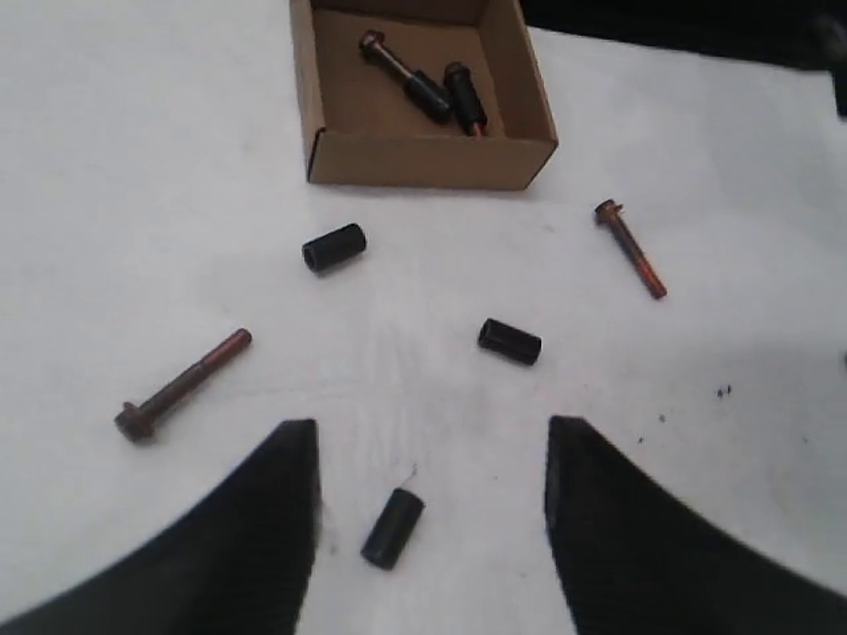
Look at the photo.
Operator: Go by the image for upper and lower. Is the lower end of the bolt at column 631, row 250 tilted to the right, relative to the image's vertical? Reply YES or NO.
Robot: YES
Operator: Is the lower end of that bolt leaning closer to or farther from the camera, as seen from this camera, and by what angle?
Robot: 5 degrees closer
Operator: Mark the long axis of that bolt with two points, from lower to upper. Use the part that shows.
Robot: column 662, row 297 and column 601, row 203
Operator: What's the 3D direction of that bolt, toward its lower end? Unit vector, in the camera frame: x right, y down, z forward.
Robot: [0.48, 0.86, -0.15]
